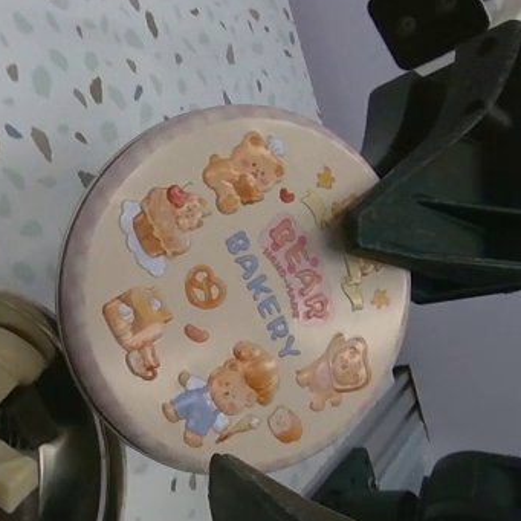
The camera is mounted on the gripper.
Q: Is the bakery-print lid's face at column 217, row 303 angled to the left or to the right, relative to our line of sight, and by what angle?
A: 21 deg right.
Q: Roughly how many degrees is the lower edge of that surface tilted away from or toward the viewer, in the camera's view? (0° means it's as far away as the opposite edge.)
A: 0 deg.
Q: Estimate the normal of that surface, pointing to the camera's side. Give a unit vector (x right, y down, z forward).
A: x=0.42, y=-0.07, z=-0.91
